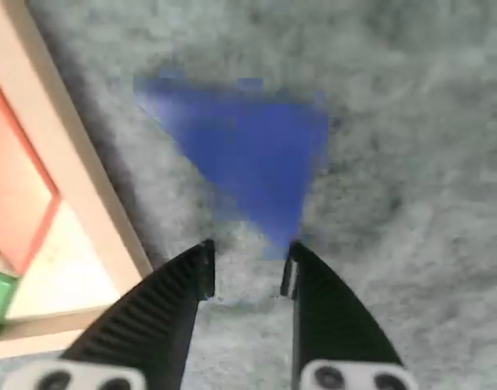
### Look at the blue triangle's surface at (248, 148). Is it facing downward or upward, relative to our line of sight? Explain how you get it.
Normal (right, down, forward): (-0.02, 0.59, -0.81)
Result: downward

